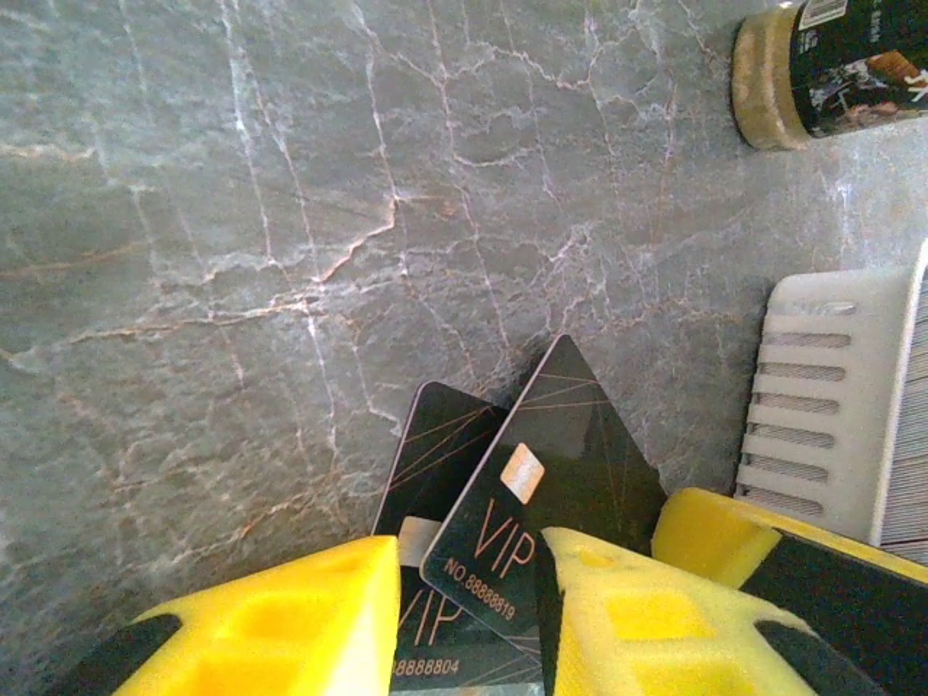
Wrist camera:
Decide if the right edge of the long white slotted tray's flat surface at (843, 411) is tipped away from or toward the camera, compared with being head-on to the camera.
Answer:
toward
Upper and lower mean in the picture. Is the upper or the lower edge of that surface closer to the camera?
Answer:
lower
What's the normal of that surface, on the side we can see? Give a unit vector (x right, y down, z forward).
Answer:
x=-0.86, y=-0.24, z=-0.45
